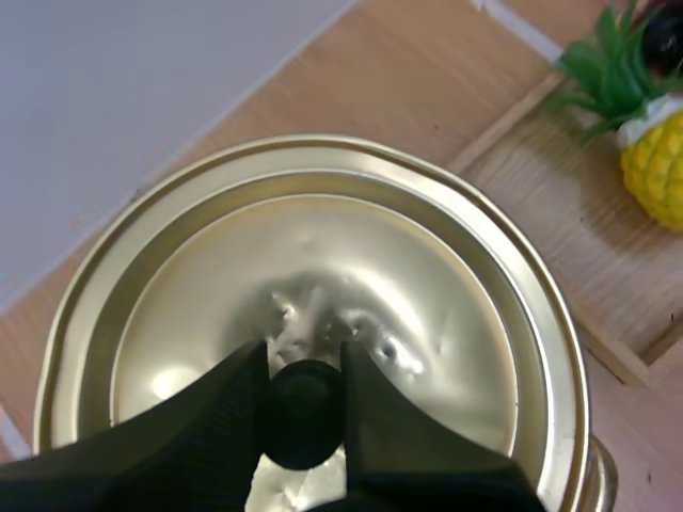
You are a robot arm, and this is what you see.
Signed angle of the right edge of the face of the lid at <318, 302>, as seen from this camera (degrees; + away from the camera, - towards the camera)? -5
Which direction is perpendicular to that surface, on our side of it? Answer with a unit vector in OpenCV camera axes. (-0.04, -0.04, -1.00)
